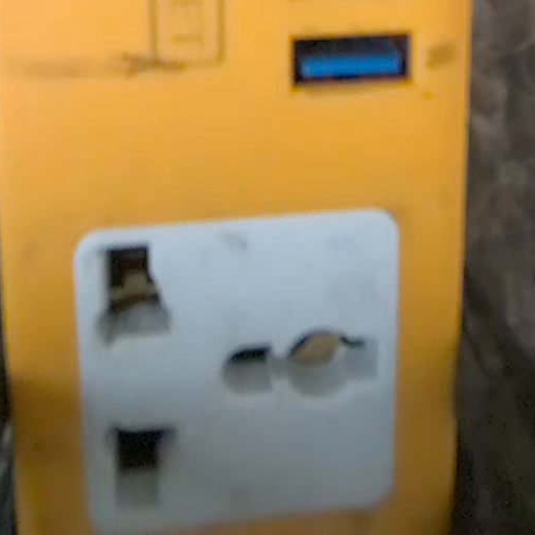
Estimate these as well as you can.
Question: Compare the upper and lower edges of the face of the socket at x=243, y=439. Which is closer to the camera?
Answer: upper

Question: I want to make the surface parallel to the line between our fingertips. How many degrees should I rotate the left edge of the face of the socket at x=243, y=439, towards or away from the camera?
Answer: turn it away from the camera by 5 degrees

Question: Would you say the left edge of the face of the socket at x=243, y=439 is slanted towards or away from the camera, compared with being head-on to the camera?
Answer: towards

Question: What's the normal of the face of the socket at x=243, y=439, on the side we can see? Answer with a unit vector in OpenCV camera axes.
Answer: [0.14, 0.54, -0.83]

